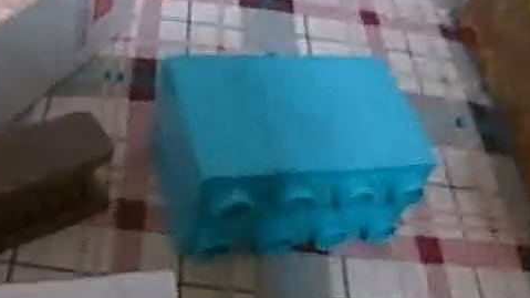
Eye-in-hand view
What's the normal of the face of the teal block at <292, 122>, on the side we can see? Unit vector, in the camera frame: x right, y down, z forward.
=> x=0.28, y=-0.63, z=-0.72
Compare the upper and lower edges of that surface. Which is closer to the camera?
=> Lower
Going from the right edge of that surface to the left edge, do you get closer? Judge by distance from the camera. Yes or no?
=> Yes
